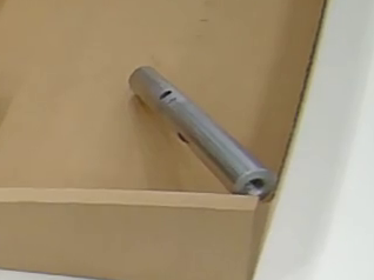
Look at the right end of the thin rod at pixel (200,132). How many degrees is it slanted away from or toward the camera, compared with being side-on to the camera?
Toward by 59 degrees.
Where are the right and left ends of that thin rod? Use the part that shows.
(266,198) and (134,71)
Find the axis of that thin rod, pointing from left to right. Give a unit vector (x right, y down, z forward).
[0.35, 0.40, -0.85]
